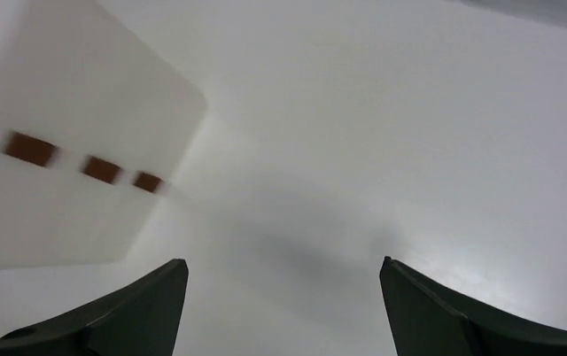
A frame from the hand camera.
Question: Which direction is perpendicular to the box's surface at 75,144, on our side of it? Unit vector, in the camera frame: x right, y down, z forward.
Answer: (0.81, 0.48, -0.34)

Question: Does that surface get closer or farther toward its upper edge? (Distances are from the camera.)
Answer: Closer.

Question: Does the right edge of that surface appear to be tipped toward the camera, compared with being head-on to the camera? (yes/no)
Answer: No.

